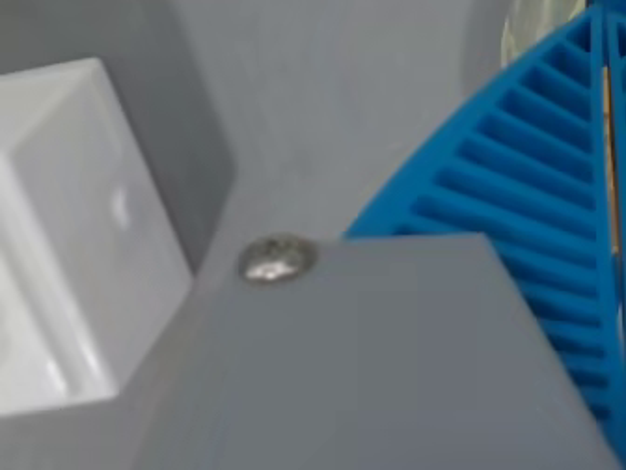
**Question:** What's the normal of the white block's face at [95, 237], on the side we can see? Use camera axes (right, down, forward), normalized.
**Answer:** (0.92, -0.13, -0.38)

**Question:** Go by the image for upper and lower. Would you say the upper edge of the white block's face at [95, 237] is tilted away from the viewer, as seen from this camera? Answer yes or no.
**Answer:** yes

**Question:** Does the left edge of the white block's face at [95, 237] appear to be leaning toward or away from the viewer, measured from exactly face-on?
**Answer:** toward the viewer

